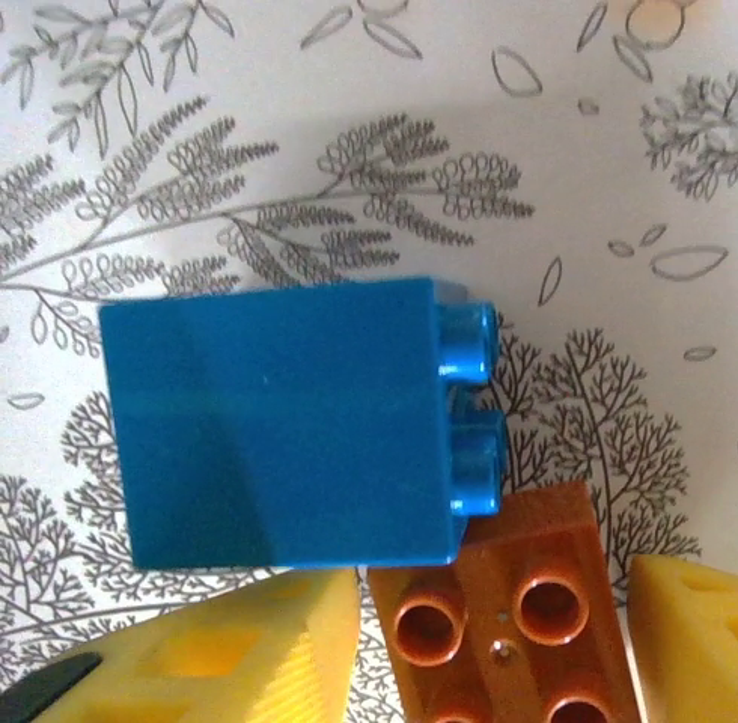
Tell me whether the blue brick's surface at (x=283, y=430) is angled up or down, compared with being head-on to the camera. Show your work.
Normal (right, down, forward): [-0.28, 0.10, -0.95]
Result: Down.

